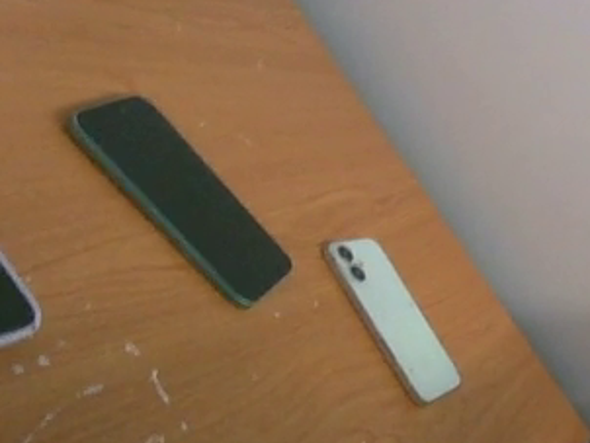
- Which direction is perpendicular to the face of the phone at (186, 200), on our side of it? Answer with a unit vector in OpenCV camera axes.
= [0.65, -0.53, -0.55]
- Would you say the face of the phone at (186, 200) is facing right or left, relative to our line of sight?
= right
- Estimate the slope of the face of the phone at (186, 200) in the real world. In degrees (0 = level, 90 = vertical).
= 2°
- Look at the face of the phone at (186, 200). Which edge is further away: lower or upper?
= upper
